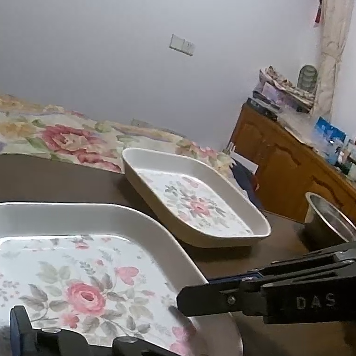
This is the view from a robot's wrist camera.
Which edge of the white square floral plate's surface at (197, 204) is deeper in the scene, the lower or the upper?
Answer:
Upper.
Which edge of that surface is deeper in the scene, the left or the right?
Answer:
Right.
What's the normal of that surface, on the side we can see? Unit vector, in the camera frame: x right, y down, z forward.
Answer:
x=0.41, y=-0.83, z=-0.38
